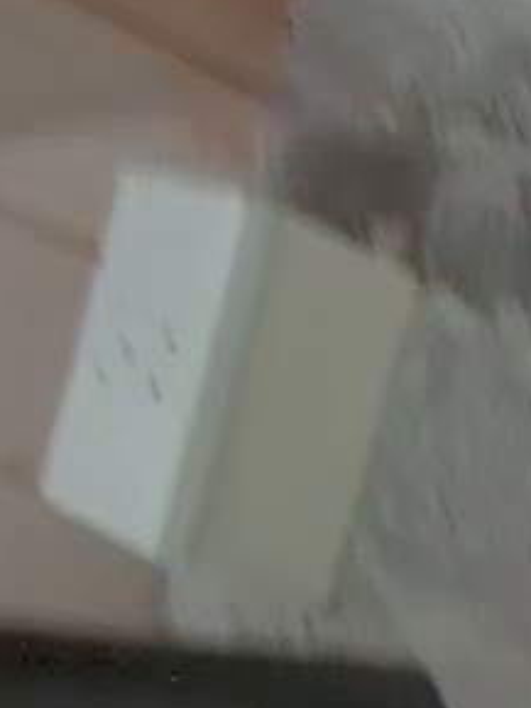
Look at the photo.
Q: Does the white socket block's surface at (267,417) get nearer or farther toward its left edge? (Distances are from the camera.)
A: nearer
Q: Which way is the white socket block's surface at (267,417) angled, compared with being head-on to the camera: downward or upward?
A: downward
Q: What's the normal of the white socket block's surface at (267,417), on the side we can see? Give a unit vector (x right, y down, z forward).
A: (0.32, 0.12, -0.94)
